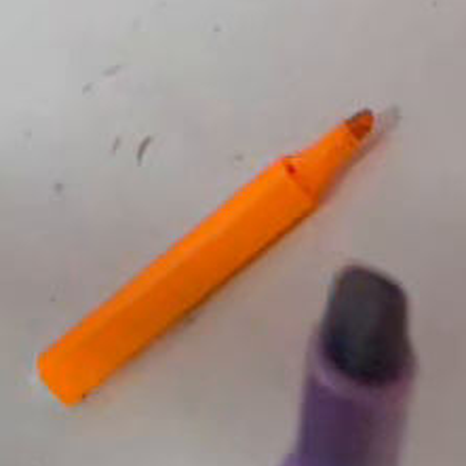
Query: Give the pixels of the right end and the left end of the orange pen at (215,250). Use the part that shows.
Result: (376,117) and (48,389)
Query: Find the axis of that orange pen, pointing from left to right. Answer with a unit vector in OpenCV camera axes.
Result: (0.75, -0.56, -0.36)
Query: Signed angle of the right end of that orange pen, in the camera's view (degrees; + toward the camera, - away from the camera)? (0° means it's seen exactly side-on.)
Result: 22
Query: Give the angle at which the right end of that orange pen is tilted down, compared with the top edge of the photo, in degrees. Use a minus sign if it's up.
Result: -40
